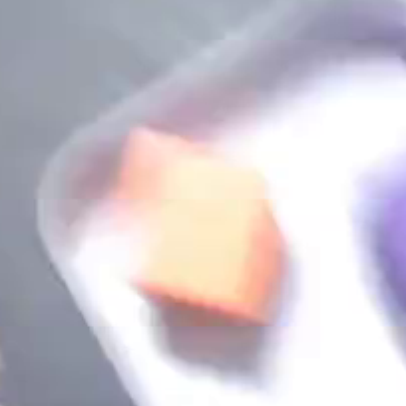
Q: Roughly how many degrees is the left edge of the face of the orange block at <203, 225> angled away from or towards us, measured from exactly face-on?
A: 3° away.
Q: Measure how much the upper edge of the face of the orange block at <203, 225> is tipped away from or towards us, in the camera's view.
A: 13° away.
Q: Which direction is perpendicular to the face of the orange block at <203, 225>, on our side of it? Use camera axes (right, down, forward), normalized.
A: (-0.06, -0.26, -0.96)
